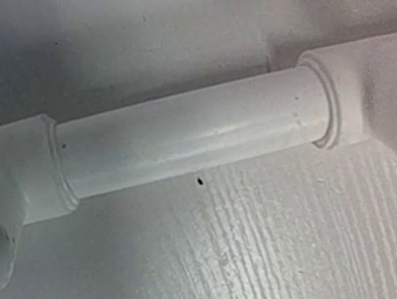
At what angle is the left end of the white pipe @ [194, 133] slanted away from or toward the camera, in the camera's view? Toward by 8 degrees.
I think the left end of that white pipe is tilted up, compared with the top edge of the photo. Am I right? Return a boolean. False
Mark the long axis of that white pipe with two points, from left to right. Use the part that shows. [62, 166] and [327, 100]
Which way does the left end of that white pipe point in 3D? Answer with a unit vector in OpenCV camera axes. [-0.96, 0.24, -0.13]
